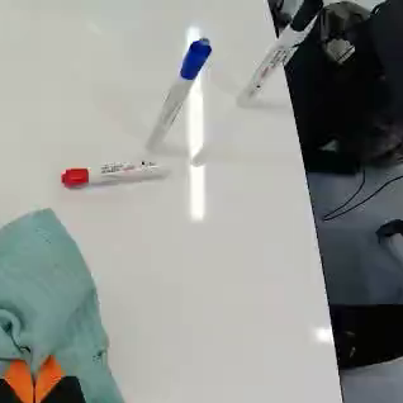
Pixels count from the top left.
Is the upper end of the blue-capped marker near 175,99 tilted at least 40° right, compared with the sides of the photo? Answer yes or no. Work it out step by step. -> Ends: upper 204,38; lower 150,151
Result: no
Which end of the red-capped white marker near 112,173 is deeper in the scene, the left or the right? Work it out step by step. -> Ends: right 168,167; left 61,179
Axis, left to right (right, down, forward): [0.86, -0.03, 0.51]
Result: right
